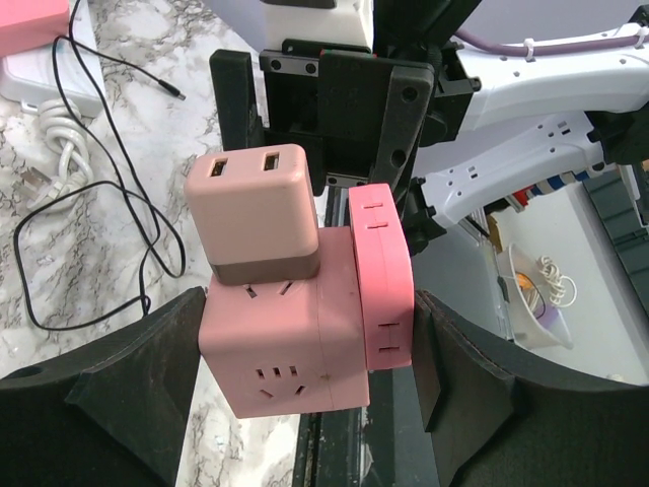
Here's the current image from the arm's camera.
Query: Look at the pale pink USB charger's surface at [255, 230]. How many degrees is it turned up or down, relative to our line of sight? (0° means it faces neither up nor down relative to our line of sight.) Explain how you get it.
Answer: Normal (right, down, forward): [0.05, 0.68, -0.73]
Result: down by 41 deg
